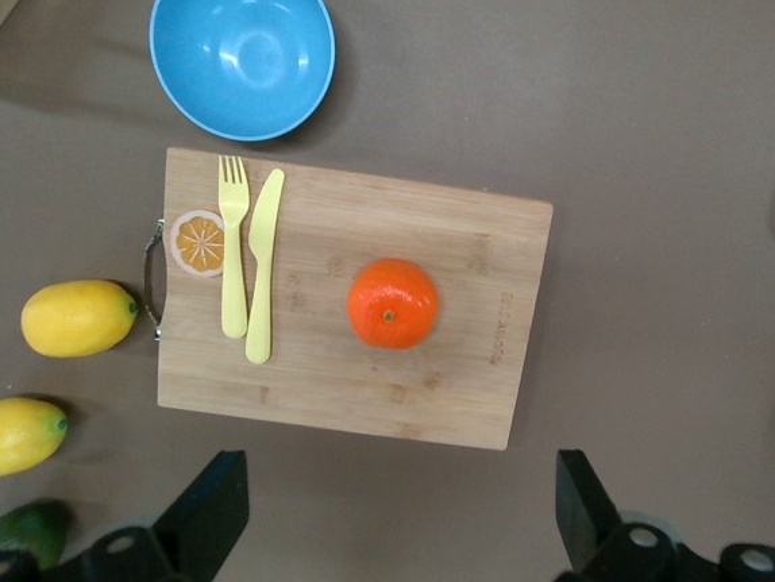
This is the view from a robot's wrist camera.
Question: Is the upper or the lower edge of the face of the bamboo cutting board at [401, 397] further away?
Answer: Lower.

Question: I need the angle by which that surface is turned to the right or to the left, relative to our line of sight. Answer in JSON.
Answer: {"direction": "left", "degrees": 3}

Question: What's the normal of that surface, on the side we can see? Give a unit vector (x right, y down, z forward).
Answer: [-0.07, 0.26, -0.96]

